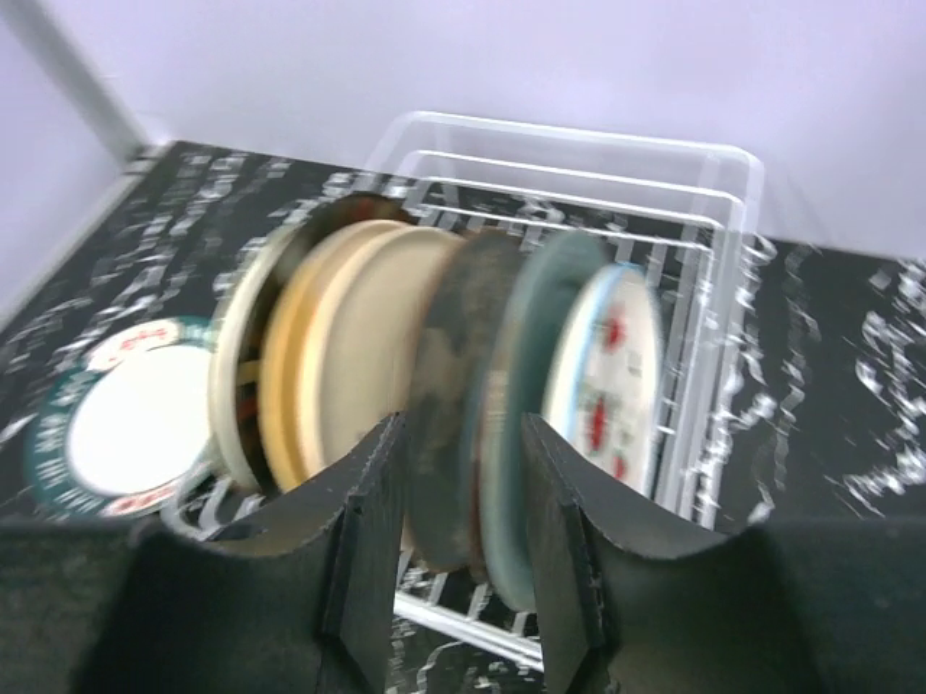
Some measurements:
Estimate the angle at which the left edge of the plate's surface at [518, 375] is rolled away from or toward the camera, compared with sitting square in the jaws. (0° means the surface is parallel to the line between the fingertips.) 60 degrees toward
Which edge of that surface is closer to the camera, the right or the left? Left
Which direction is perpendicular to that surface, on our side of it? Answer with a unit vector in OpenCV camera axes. (0.86, 0.04, -0.51)
